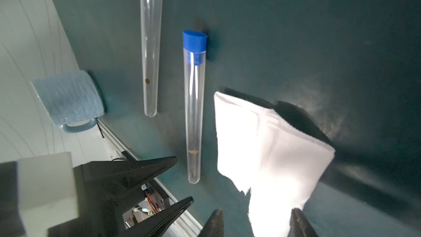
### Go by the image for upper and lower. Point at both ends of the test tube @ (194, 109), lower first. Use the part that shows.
(193, 183) and (195, 31)

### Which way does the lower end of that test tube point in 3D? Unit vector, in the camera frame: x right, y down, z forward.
x=-0.07, y=0.79, z=0.61

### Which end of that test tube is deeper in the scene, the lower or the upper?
Lower.

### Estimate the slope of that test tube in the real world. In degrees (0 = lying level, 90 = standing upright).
2 deg.

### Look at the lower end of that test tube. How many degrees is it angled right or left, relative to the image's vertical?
1 deg left.

